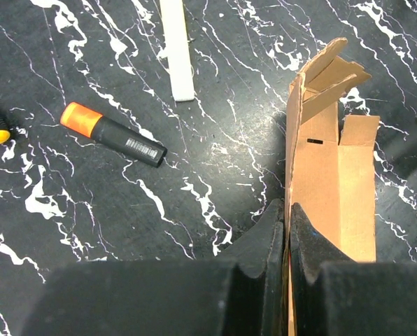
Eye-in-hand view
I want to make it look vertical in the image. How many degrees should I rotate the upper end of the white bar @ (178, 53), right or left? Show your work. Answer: Ends: upper (171, 0); lower (184, 101)
Result: turn it right by 7°
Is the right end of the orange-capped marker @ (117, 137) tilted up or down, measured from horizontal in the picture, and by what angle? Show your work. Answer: Ends: right (163, 159); left (63, 111)
Result: down by 26°
